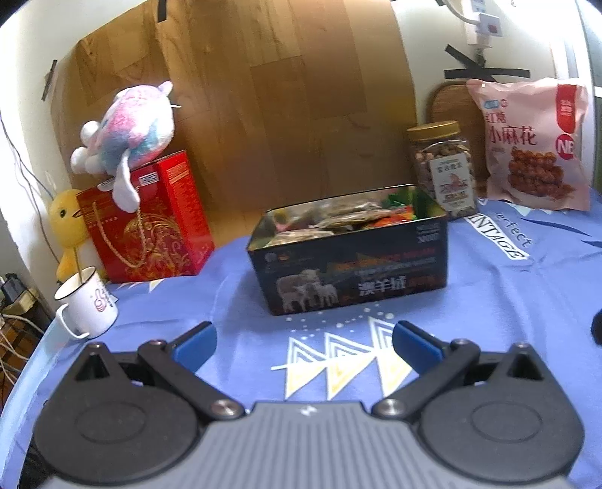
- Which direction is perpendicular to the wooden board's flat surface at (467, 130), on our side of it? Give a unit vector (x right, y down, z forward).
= (-0.22, 0.46, -0.86)
